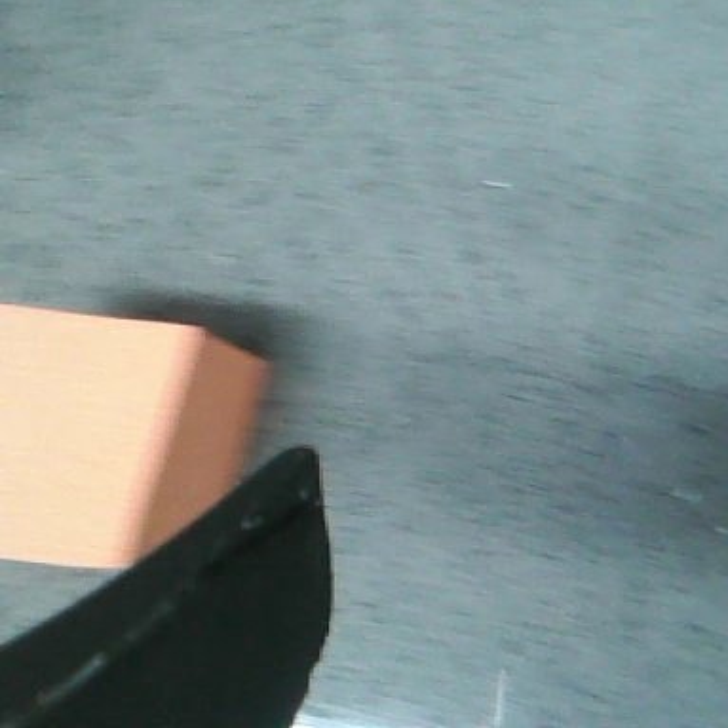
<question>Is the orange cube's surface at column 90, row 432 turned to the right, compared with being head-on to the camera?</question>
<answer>no</answer>
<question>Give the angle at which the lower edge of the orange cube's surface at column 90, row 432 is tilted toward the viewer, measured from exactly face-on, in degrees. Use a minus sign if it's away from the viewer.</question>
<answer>7</answer>
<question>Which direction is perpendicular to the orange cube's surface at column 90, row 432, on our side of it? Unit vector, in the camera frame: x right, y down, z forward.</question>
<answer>x=-0.17, y=-0.16, z=-0.97</answer>
